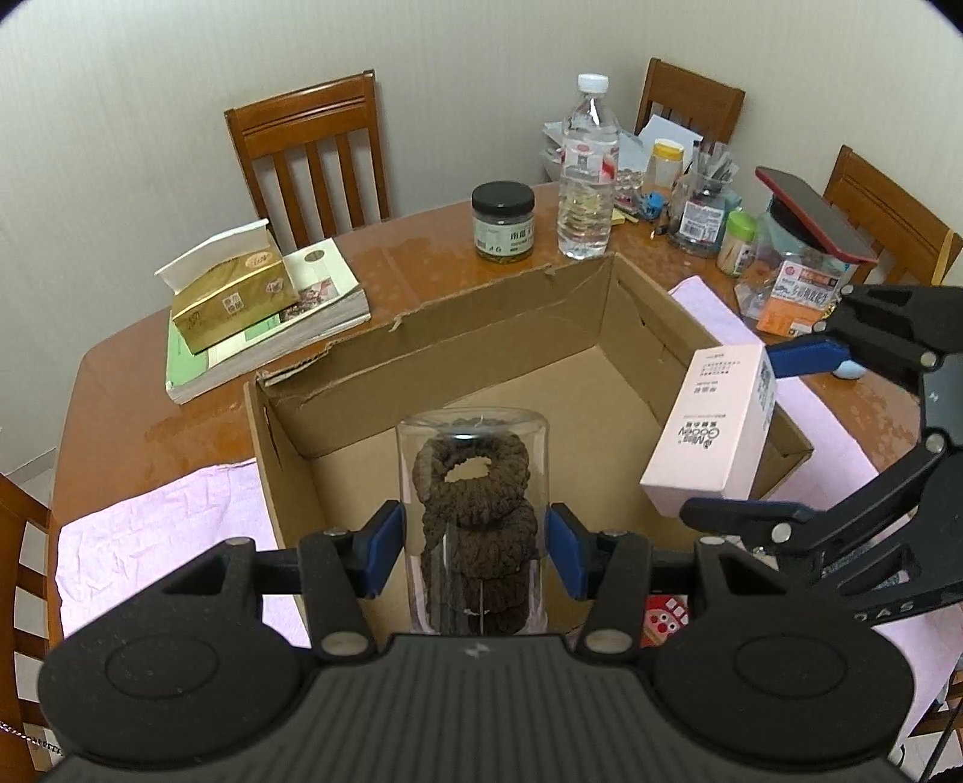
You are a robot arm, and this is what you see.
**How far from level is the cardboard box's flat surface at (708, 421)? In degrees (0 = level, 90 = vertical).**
41 deg

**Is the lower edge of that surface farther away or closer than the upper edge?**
closer

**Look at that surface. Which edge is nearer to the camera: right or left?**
the right edge

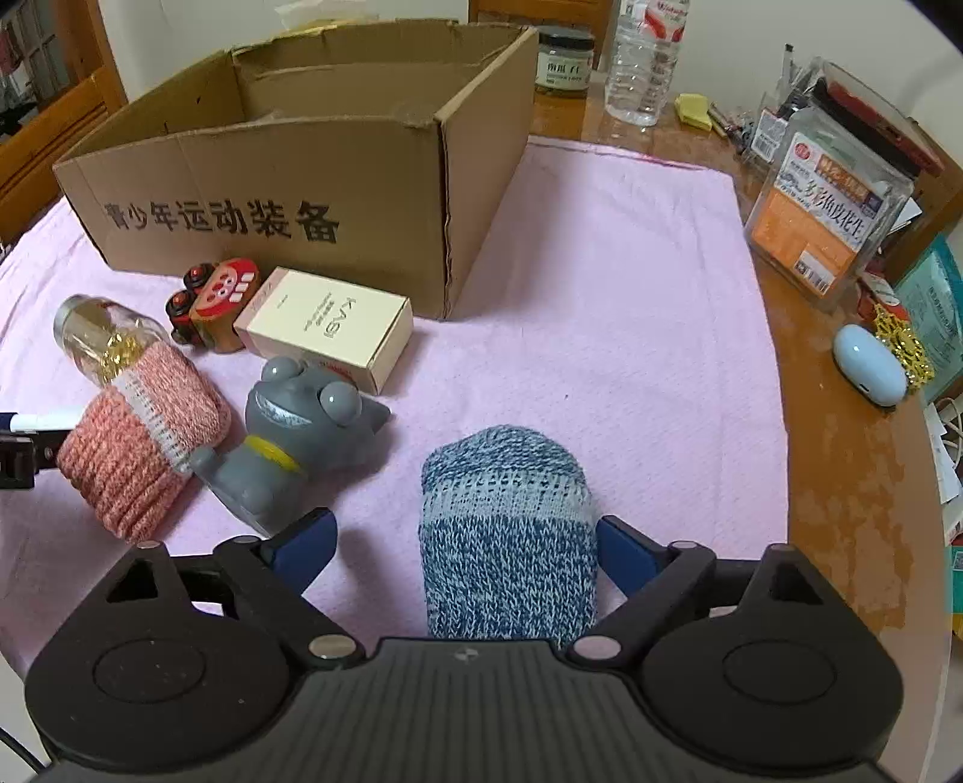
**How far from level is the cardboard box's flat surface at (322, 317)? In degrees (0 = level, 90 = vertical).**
4 deg

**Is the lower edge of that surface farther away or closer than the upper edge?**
closer

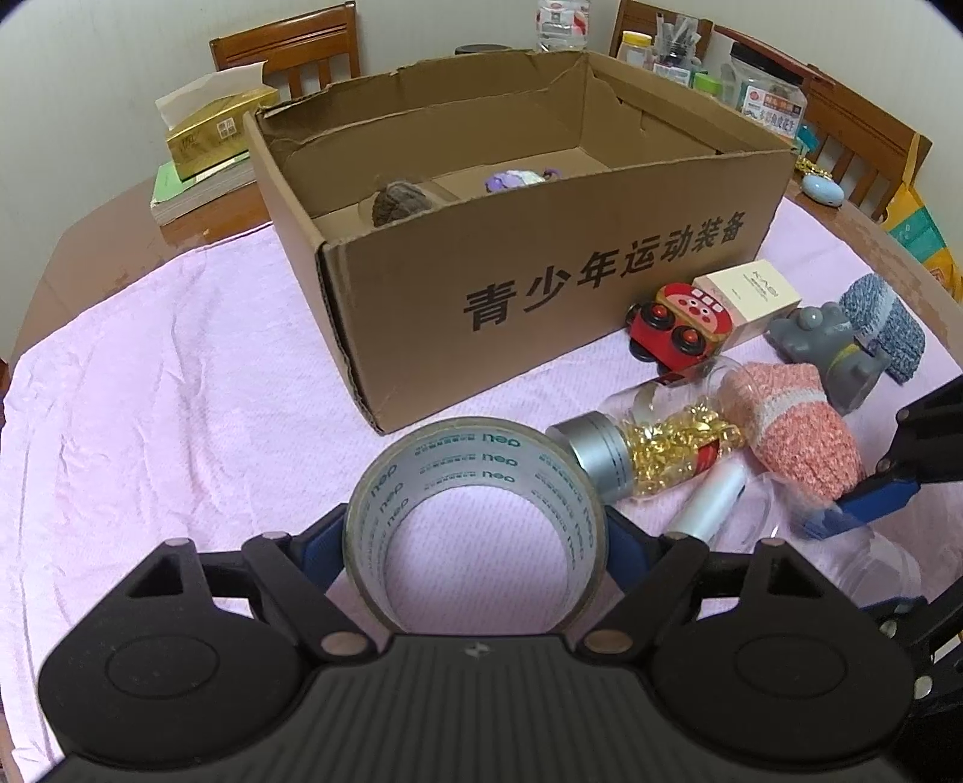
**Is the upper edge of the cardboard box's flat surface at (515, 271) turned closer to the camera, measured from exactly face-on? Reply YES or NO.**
YES

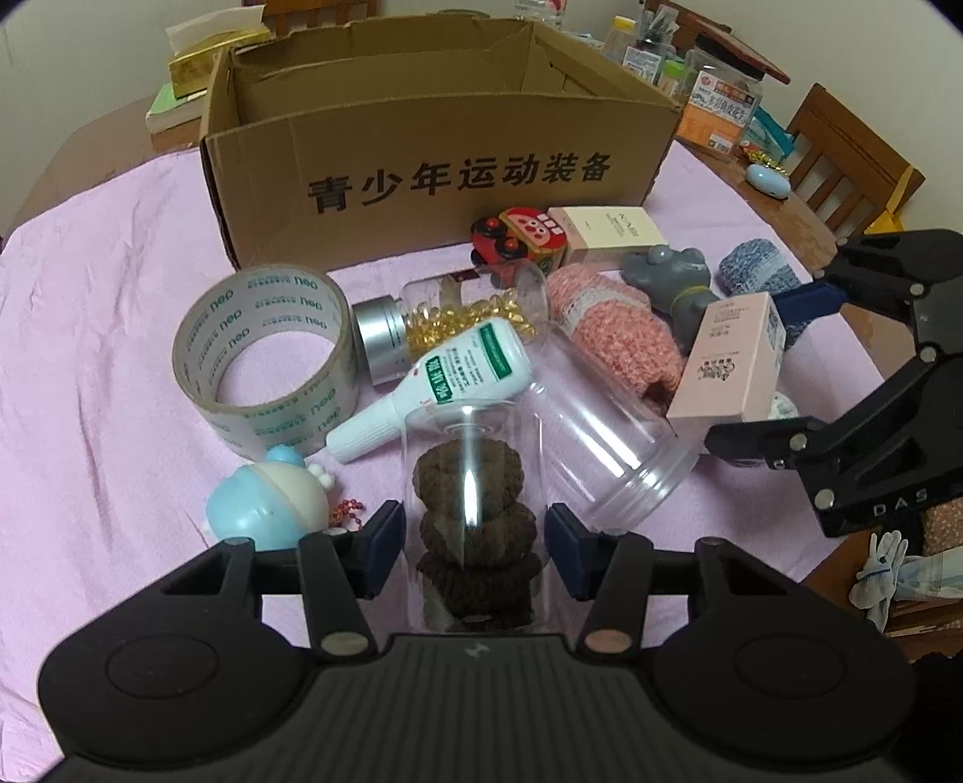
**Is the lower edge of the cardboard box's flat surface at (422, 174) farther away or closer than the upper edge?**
farther away

